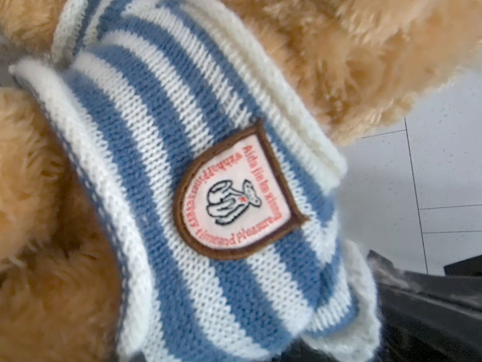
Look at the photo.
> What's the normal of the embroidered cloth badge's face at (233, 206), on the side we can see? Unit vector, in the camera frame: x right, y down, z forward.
x=0.43, y=-0.04, z=-0.90
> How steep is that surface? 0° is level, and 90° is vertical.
45 deg
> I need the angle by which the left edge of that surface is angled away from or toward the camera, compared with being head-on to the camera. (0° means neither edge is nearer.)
toward the camera by 24 deg
